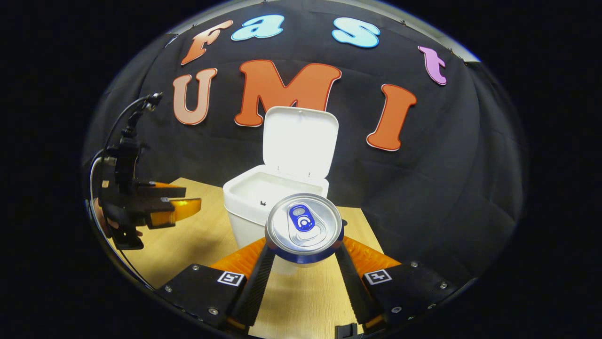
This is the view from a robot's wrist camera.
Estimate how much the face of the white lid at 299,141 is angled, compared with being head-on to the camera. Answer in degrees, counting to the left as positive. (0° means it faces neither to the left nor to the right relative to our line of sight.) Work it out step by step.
Normal (right, down, forward): [-0.33, 0.30, -0.89]
Result: 20
